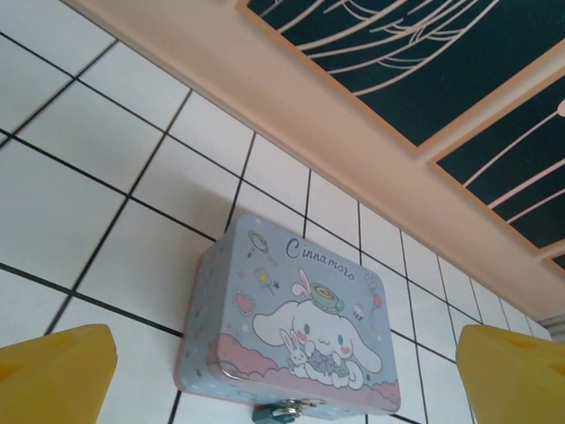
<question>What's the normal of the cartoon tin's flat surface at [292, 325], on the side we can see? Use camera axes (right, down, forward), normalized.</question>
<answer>(0.59, -0.49, -0.64)</answer>
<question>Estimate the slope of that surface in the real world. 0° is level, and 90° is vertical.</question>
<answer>1 degree.</answer>
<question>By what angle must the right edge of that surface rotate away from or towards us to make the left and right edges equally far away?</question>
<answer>Turn it 39 degrees towards us.</answer>
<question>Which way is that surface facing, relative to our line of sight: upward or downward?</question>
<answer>Up.</answer>
